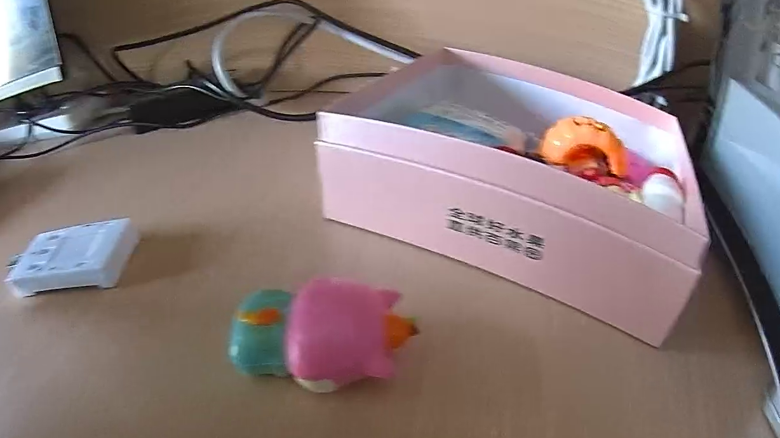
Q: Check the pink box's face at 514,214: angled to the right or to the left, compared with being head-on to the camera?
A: left
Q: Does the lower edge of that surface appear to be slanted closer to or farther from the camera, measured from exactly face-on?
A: farther
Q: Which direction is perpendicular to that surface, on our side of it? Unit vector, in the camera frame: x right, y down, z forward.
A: (-0.44, 0.47, -0.76)
